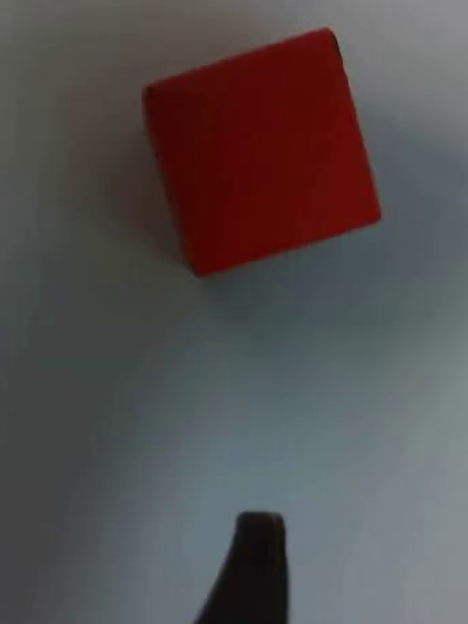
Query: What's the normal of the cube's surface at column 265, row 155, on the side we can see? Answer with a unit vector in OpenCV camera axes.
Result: [0.08, 0.05, -1.00]
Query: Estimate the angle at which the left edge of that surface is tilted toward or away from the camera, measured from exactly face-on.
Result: 7 degrees toward
